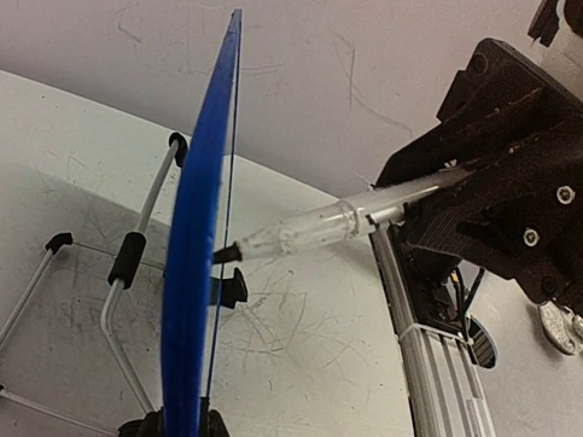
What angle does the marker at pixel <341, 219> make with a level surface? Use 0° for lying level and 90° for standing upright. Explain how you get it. Ends: right <468, 173>; left <214, 262>
Axis, left to right (right, down, forward): [0.87, -0.28, 0.41]
Up: [0.44, -0.77, -0.47]
Result: 24 deg
